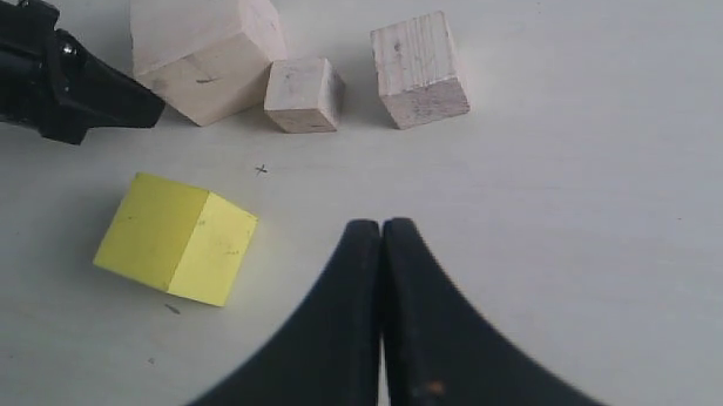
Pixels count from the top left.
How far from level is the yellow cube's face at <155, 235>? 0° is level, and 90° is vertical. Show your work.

Normal (right, down, forward): x=-0.32, y=-0.27, z=-0.91
Up: x=-0.34, y=-0.28, z=-0.90
Result: 2°

